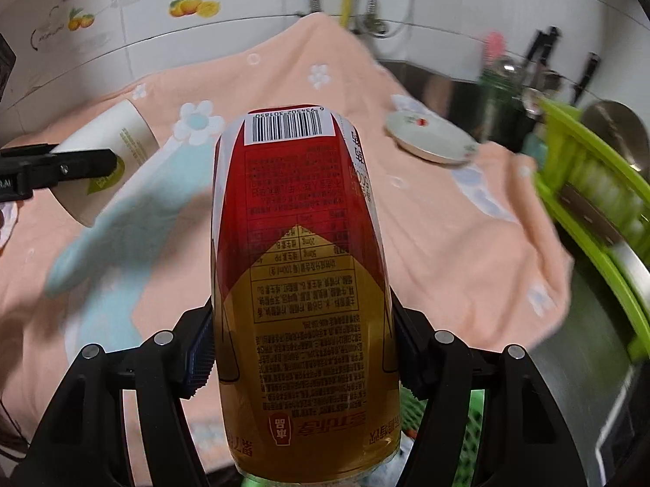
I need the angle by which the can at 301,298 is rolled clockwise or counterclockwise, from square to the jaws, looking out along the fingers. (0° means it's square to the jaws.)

counterclockwise by 9 degrees

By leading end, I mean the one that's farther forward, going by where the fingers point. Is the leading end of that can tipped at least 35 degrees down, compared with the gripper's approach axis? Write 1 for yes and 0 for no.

0

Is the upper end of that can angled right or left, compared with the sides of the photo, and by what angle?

left by 8 degrees

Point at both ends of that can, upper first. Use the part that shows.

278,106 and 328,484

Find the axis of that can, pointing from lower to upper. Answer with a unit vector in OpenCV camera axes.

[-0.15, -0.97, 0.19]

